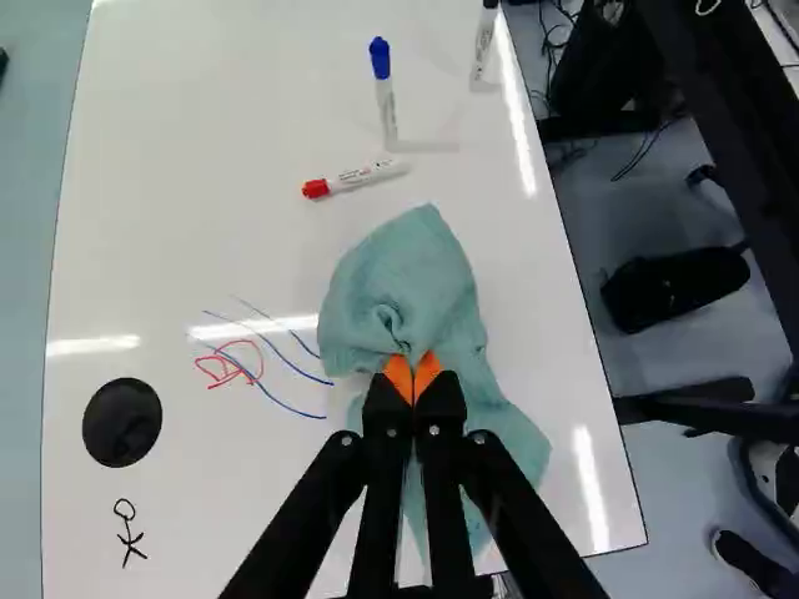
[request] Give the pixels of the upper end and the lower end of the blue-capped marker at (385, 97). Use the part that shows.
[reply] (377, 36) and (392, 148)
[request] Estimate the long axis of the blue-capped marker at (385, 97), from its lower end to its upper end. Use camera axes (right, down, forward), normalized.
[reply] [-0.07, -0.23, -0.97]
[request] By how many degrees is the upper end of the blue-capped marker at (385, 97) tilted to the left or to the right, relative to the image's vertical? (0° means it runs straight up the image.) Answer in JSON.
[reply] {"direction": "left", "degrees": 7}
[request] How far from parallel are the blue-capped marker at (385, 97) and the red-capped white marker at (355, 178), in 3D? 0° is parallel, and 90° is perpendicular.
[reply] 90°
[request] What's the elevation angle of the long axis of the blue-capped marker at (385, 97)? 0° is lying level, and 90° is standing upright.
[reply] 89°
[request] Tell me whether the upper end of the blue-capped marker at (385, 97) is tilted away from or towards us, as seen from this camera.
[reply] towards
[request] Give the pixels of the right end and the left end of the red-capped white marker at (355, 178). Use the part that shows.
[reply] (407, 162) and (303, 194)
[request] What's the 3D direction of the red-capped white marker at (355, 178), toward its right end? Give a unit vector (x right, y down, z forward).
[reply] [0.95, -0.30, 0.01]
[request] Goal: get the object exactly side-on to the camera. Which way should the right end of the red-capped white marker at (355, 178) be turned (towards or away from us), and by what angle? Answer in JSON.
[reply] {"turn": "away", "degrees": 1}
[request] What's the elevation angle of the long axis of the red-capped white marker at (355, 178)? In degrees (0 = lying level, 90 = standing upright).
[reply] 1°
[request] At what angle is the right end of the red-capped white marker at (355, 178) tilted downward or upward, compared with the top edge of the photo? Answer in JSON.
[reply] {"direction": "up", "degrees": 17}
